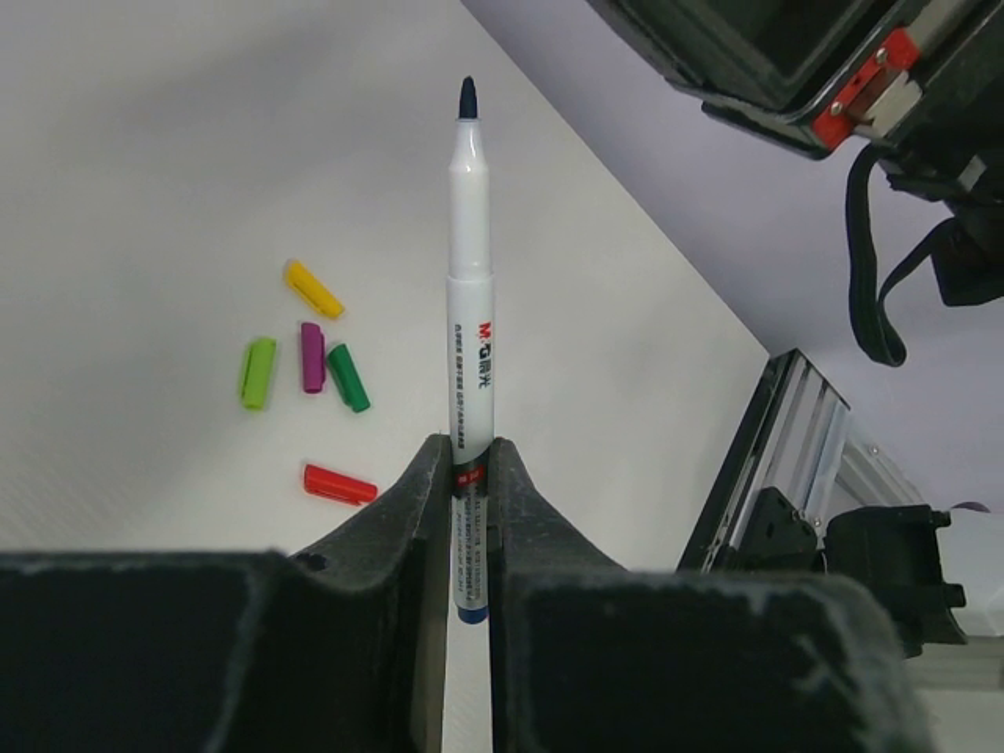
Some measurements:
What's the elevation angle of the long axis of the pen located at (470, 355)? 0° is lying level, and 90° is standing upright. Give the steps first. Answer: Ends: lower (467, 623); upper (473, 77)
Axis, upper to lower (right, down, forward): x=-0.03, y=0.90, z=0.44
Up: x=0.52, y=-0.38, z=-0.77
Result: 44 deg
